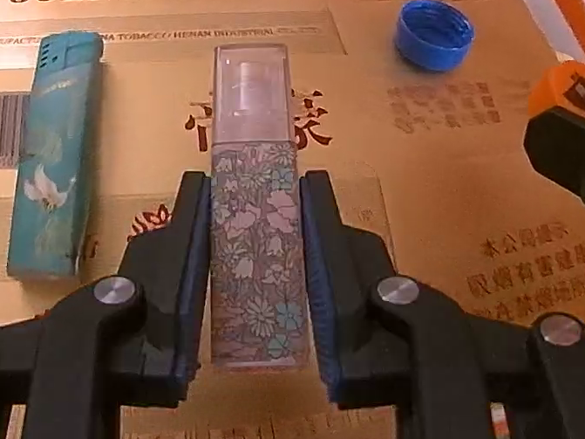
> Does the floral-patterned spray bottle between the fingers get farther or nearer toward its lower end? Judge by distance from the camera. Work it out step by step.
Ends: lower (261,371); upper (249,44)
Axis, upper to lower (right, down, forward): (0.06, 0.96, -0.26)
Result: Nearer
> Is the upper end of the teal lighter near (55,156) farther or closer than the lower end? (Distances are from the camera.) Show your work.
Ends: upper (73,27); lower (45,284)
Axis, lower to upper (right, down, forward): (-0.09, -0.96, 0.27)
Result: Farther
